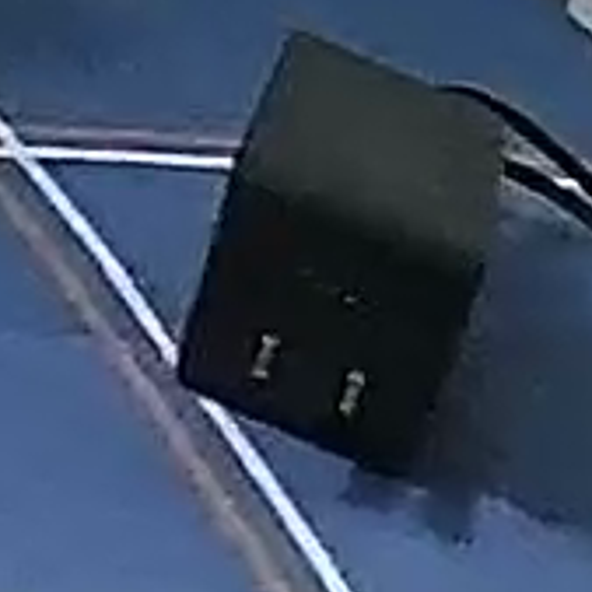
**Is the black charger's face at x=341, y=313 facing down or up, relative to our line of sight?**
Down.

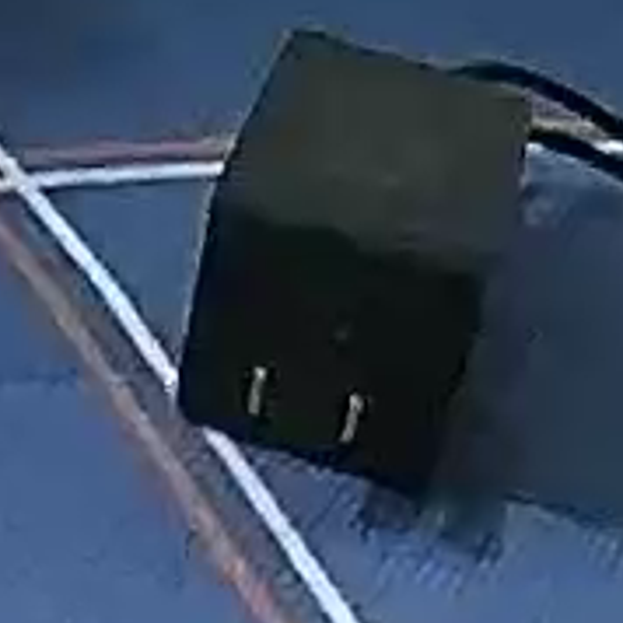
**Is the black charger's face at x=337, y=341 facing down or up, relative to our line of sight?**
Down.

